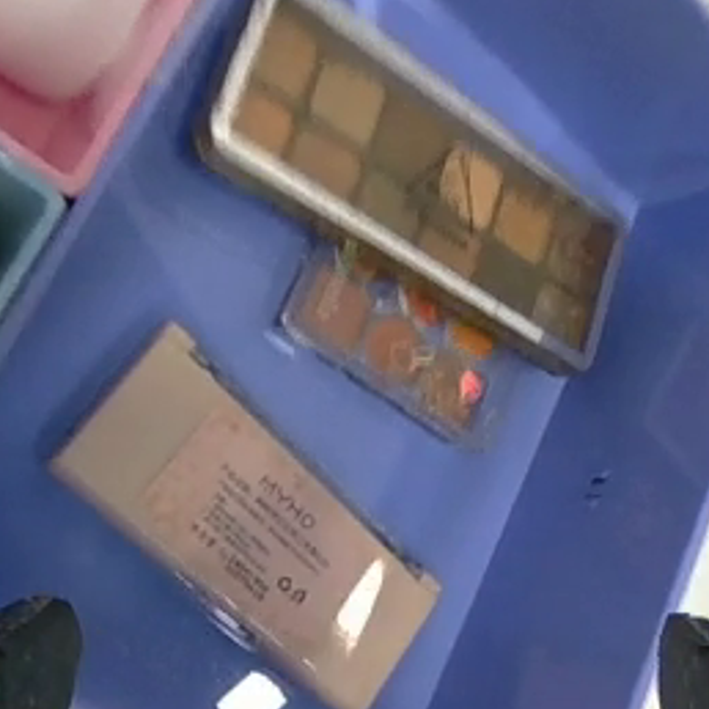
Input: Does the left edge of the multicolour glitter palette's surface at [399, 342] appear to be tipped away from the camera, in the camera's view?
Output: No.
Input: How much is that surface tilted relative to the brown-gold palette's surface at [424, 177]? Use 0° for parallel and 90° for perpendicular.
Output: 4 degrees.
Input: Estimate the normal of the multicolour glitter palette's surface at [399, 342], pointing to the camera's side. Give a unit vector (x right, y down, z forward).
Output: [0.54, -0.07, -0.84]
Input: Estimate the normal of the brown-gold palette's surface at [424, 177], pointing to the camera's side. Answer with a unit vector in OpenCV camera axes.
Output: [0.55, -0.13, -0.83]
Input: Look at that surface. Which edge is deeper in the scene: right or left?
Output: Right.
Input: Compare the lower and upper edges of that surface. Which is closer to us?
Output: Lower.
